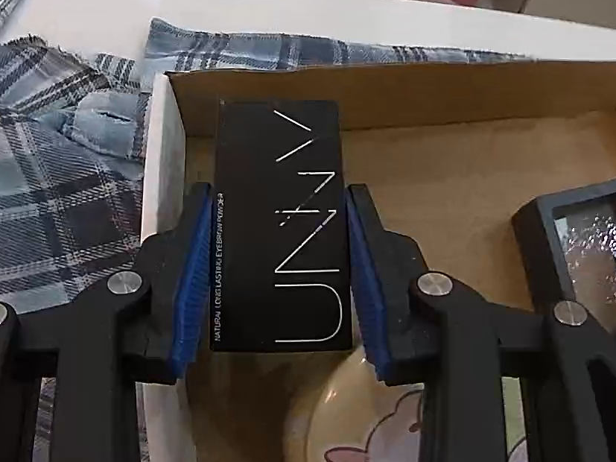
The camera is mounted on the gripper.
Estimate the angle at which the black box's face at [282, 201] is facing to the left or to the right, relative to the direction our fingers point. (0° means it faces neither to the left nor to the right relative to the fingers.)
1 degree left
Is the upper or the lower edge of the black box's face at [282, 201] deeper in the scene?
Upper
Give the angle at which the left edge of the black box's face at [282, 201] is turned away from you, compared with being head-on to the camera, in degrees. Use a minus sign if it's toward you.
-1
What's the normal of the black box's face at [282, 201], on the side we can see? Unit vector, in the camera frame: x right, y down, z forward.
x=0.06, y=-0.19, z=-0.98
